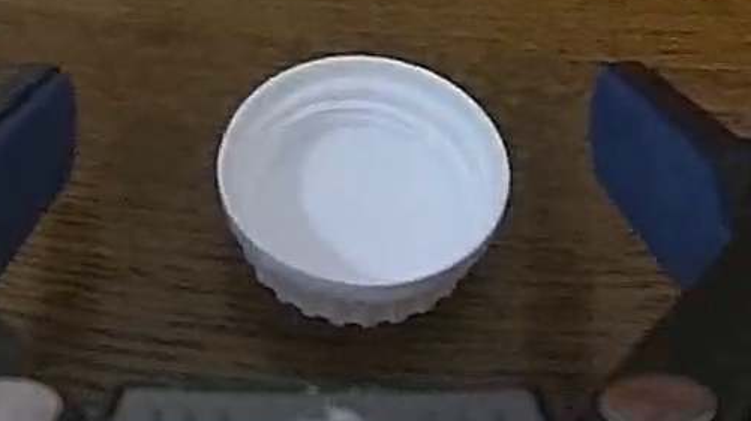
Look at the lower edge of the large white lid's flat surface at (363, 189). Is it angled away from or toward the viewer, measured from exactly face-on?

toward

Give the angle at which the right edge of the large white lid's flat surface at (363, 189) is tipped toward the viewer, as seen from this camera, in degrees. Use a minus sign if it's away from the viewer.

-5

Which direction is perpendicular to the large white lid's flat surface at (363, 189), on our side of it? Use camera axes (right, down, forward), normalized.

[0.09, -0.54, -0.84]

